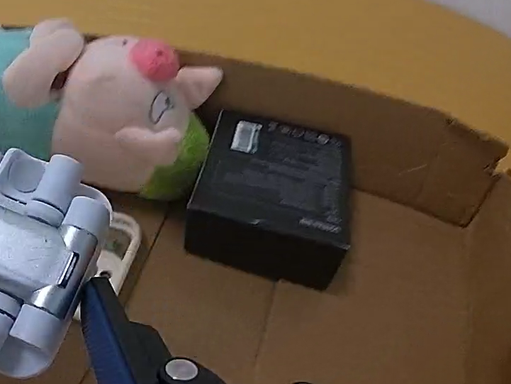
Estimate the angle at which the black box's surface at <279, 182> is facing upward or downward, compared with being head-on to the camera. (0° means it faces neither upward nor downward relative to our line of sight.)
44 deg up
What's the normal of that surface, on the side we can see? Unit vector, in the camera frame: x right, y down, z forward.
(0.17, -0.67, -0.73)
